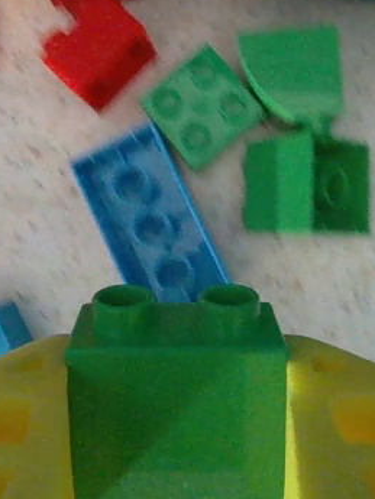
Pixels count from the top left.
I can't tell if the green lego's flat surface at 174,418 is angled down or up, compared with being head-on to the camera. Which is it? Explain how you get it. Normal (right, down, forward): (0.01, 0.30, -0.95)
Result: down
